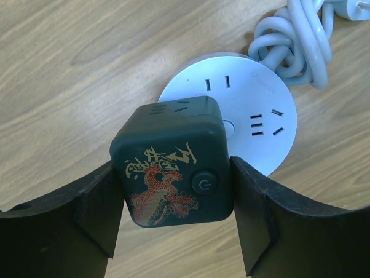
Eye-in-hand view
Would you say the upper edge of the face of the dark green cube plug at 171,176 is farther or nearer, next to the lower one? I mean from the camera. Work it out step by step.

Normal (right, down, forward): [-0.04, 0.38, -0.92]
Result: nearer

